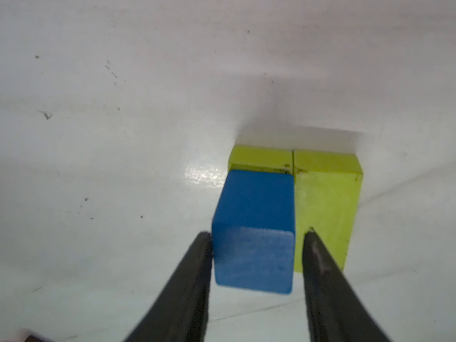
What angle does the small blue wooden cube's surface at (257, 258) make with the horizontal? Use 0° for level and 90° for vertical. 5°
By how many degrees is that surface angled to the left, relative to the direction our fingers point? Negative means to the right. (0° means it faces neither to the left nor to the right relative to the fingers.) 6
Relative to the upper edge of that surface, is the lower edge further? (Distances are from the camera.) yep
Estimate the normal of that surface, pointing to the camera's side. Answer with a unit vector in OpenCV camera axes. x=-0.18, y=0.50, z=-0.84
